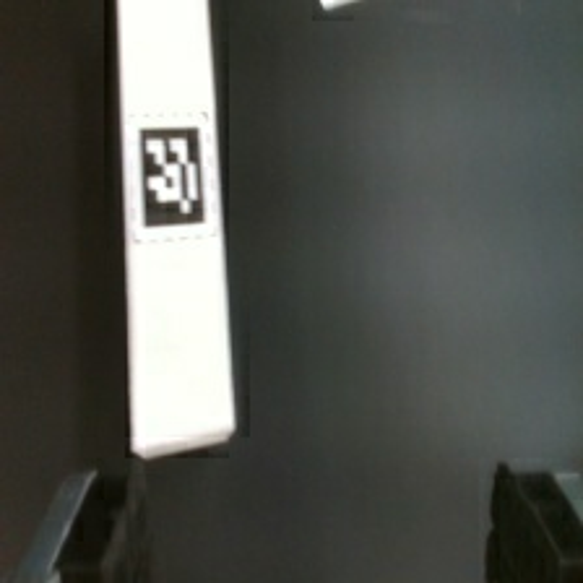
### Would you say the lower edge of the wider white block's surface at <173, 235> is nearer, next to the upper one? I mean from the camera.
yes

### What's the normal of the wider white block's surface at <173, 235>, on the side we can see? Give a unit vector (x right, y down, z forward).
x=0.19, y=-0.26, z=-0.95

